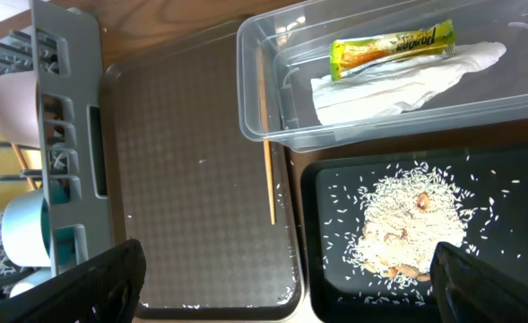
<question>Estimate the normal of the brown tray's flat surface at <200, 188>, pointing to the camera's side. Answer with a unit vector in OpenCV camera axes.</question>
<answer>(-0.37, -0.03, -0.93)</answer>
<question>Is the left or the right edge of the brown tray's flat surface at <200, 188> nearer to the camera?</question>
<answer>The right edge</answer>
